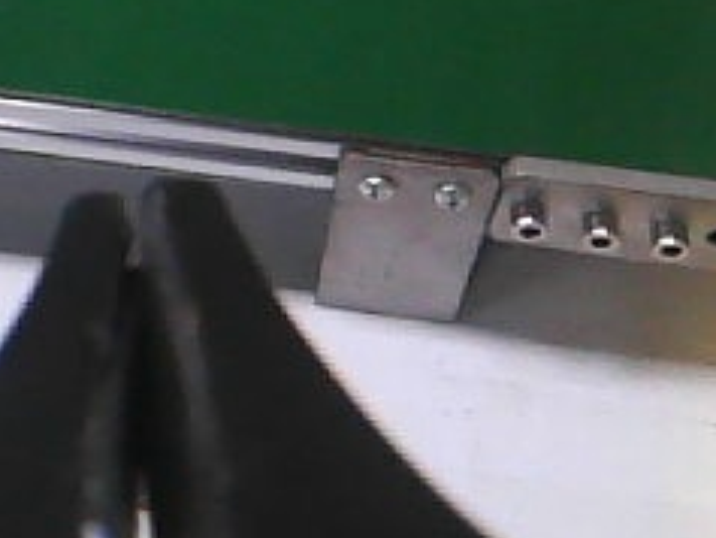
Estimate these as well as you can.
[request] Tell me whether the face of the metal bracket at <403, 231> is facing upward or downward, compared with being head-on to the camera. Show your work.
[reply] Normal (right, down, forward): [-0.08, 0.88, -0.48]
Result: downward
